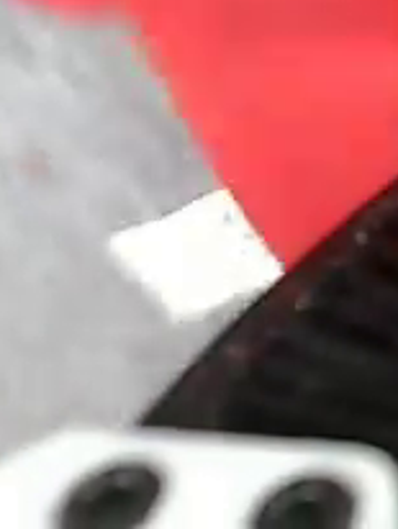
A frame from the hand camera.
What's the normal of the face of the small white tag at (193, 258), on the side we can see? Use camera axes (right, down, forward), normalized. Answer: (-0.31, 0.54, -0.78)
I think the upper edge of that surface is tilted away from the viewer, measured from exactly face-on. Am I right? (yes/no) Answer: No.
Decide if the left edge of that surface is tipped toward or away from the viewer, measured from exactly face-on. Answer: Away.
